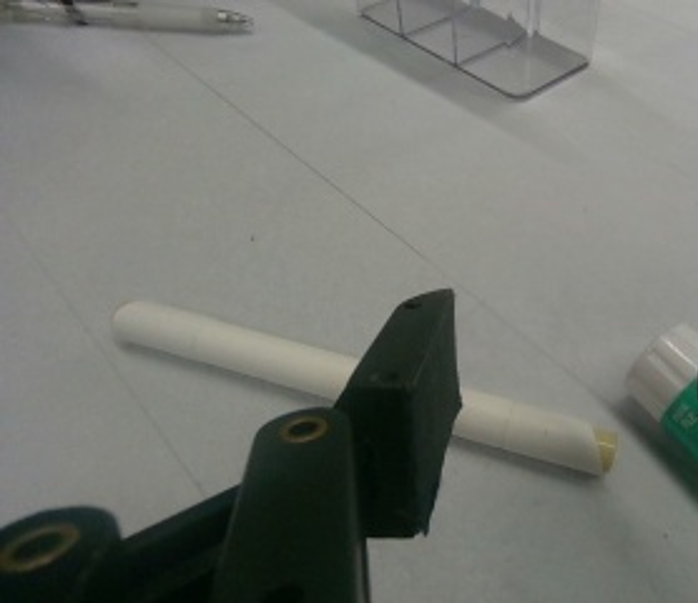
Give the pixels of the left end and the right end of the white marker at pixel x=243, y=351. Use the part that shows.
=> x=114, y=314 and x=353, y=383
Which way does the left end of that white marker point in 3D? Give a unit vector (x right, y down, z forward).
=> (-0.88, -0.25, 0.40)
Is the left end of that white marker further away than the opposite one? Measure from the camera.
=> Yes
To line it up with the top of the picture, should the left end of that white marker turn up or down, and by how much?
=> Turn it 16° down
